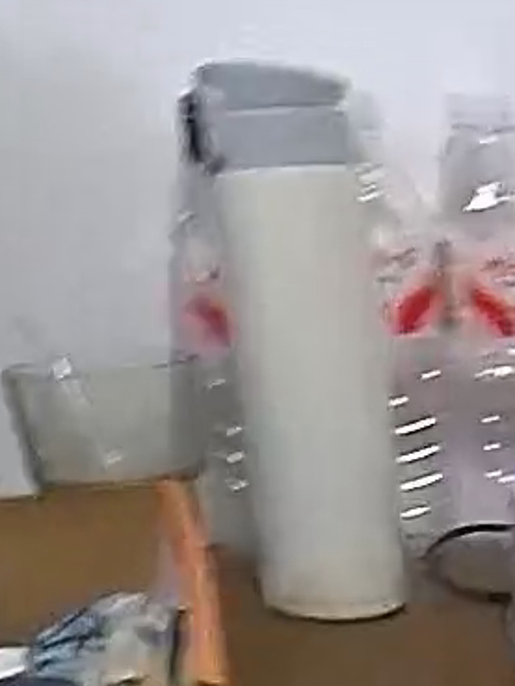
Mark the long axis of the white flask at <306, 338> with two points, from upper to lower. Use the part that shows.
<256, 60> and <336, 622>
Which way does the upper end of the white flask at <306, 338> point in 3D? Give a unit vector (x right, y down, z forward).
(-0.10, -0.99, -0.12)
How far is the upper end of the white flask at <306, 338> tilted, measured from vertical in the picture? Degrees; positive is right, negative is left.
-8
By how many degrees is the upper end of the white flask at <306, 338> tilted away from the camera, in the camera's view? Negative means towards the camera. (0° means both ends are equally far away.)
-7
